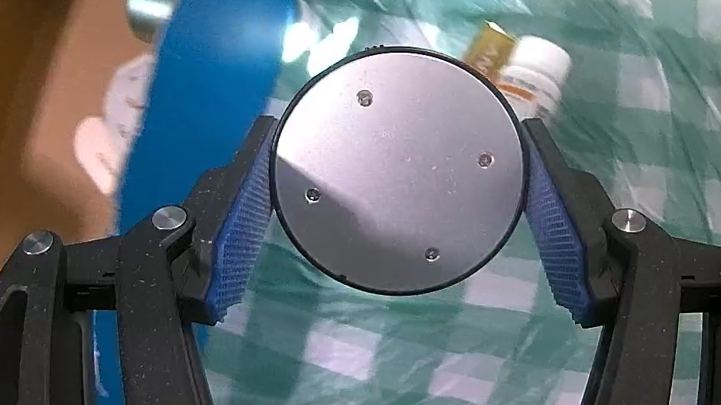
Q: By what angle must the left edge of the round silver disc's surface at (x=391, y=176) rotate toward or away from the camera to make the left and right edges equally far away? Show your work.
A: Normal (right, down, forward): x=-0.08, y=0.19, z=-0.98
Result: turn it toward the camera by 1°
